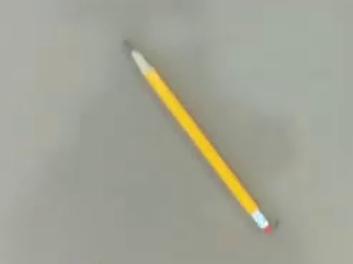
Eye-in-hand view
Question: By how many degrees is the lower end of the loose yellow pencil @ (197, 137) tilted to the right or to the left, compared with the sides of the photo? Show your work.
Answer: Ends: lower (270, 232); upper (126, 42)
Result: to the right by 37 degrees

